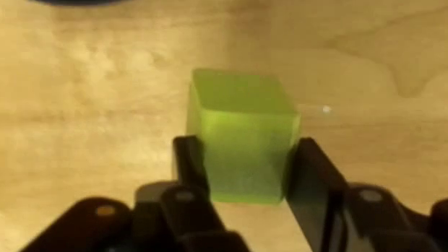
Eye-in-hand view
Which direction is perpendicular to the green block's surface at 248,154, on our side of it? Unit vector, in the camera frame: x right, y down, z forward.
(0.15, 0.32, -0.94)
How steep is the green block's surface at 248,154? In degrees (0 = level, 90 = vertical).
10°
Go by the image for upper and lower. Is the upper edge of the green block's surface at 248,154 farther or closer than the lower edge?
Closer
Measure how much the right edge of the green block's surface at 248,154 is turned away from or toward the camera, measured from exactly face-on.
Away from the camera by 12°
